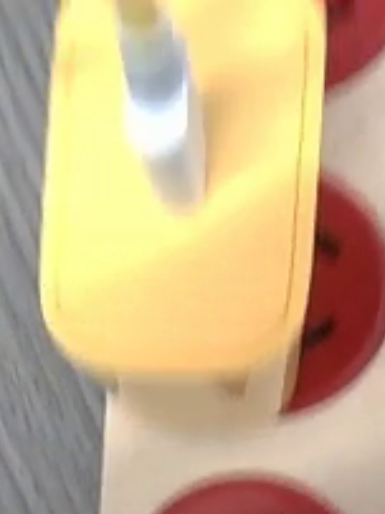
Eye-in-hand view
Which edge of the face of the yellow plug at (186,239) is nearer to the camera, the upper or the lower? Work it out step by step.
Normal (right, down, forward): (-0.07, -0.28, -0.96)
Result: Lower.
